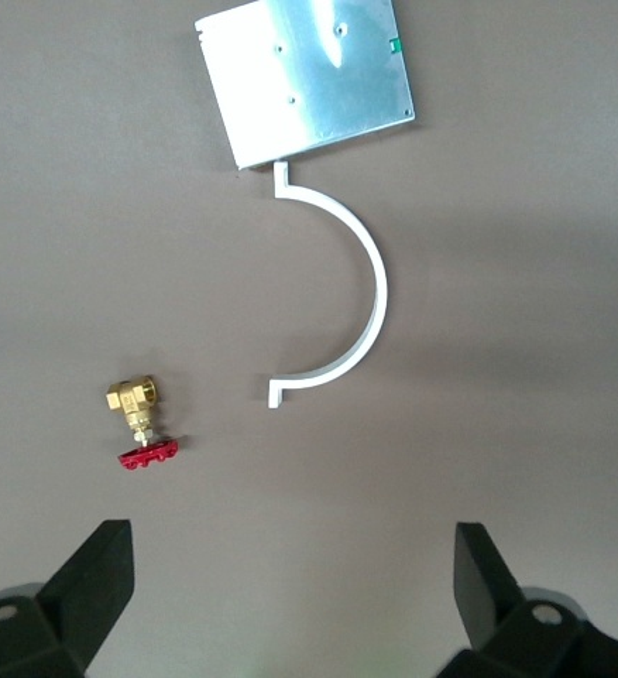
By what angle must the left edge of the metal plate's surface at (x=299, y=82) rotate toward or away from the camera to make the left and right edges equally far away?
turn it 4° toward the camera
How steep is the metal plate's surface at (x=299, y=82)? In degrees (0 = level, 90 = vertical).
0°
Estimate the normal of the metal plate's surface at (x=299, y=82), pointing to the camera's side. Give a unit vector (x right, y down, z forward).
x=-0.06, y=0.28, z=-0.96
